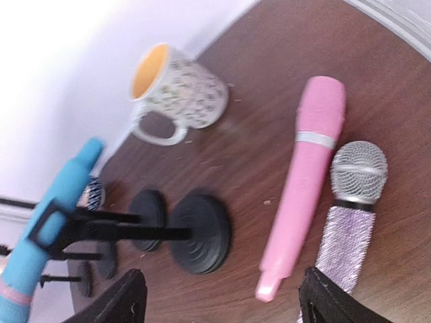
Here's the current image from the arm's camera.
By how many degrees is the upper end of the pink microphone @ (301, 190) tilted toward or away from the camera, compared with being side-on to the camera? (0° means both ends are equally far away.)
3° toward

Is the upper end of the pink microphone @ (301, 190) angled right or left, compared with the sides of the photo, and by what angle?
16° right

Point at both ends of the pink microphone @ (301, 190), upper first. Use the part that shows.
(327, 76) and (261, 300)

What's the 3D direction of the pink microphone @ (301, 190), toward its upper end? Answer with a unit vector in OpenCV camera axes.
[0.27, -0.96, -0.02]

